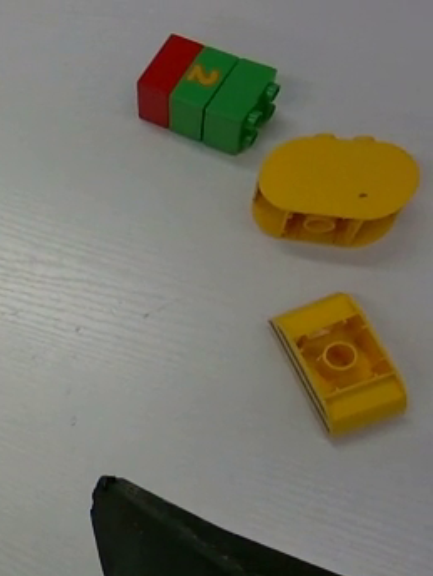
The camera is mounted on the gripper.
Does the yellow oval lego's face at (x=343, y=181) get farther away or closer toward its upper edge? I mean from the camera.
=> farther away
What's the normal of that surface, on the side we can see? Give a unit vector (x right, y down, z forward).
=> [0.05, -0.36, -0.93]
